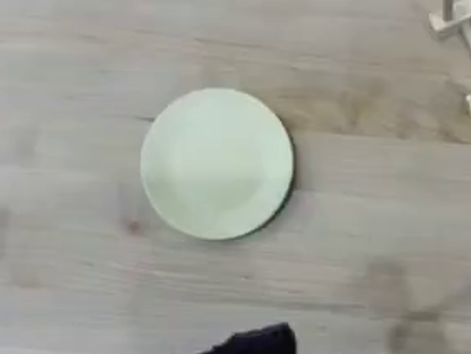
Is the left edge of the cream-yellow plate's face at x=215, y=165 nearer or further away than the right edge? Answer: Further away
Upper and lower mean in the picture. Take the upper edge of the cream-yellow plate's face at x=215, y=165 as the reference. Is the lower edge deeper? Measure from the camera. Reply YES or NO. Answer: NO
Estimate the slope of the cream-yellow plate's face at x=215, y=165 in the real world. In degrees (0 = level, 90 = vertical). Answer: 1°
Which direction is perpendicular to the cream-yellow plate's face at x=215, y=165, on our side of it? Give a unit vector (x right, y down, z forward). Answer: [-0.31, -0.19, -0.93]
